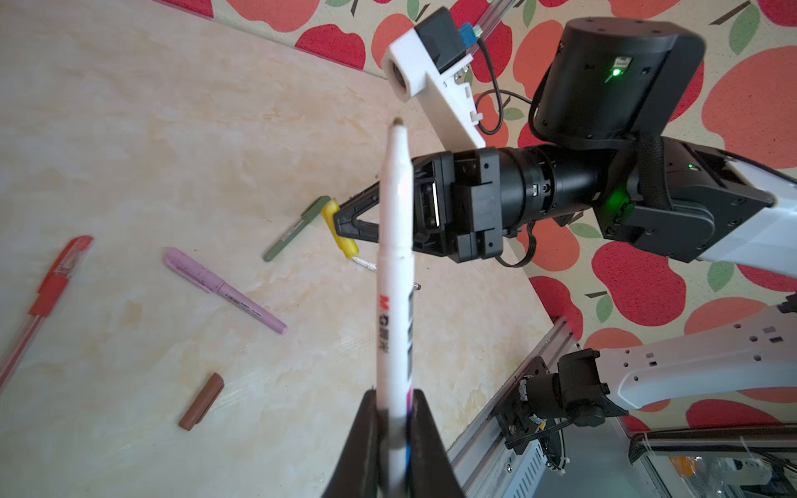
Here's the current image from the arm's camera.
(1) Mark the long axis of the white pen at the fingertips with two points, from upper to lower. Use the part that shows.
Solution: x=398, y=118 and x=391, y=497
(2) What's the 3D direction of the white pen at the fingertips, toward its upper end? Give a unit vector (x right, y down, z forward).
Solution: x=0.02, y=-0.99, z=-0.16
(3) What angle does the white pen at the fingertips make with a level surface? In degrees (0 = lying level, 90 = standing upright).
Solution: 34 degrees.
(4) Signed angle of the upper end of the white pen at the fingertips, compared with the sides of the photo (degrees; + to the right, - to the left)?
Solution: 1
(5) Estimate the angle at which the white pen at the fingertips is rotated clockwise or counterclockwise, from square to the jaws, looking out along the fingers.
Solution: 1 degree CW.
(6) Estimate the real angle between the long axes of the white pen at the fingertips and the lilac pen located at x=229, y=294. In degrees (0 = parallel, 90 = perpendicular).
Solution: 53 degrees.
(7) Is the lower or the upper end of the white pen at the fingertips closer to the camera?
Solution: Upper.
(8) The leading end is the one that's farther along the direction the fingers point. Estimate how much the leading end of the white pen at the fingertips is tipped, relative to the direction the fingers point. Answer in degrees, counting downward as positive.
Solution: -72
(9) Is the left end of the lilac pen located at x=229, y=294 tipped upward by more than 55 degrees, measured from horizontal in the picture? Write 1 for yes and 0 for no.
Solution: 0
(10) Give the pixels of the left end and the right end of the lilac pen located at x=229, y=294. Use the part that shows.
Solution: x=164, y=252 and x=285, y=329
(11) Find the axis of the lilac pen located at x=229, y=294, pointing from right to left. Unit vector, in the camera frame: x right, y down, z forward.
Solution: x=-0.76, y=-0.58, z=-0.30
